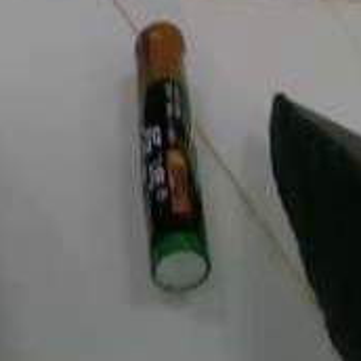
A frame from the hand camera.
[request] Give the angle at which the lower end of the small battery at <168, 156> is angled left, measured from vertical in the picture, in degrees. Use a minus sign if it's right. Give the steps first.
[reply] Ends: lower <181, 293>; upper <155, 22>
Result: -5
